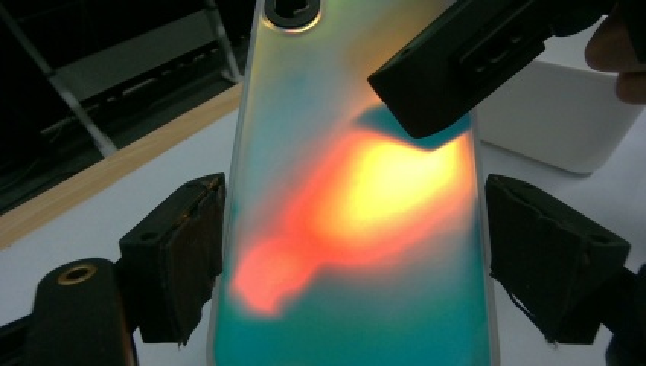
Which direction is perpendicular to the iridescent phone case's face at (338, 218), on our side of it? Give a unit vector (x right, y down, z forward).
(0.00, -0.28, -0.96)
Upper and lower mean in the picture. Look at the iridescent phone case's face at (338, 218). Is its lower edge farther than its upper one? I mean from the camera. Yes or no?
no
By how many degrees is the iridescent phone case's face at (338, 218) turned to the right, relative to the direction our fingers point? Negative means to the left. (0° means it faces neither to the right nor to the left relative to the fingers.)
0
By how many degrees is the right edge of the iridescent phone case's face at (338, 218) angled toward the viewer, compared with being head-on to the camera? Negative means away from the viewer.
-3
